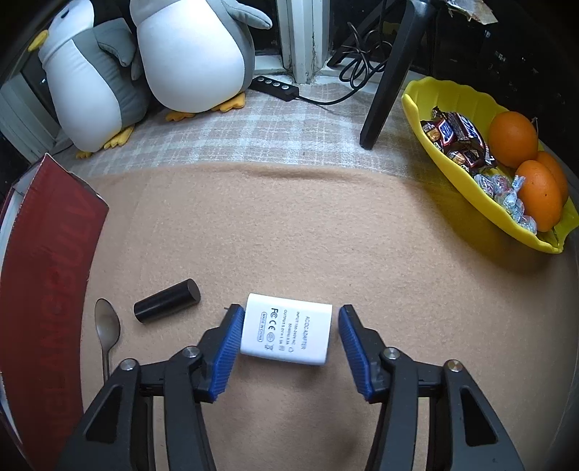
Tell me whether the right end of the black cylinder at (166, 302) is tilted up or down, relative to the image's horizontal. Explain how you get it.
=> Ends: right (199, 289); left (135, 315)
Result: Up
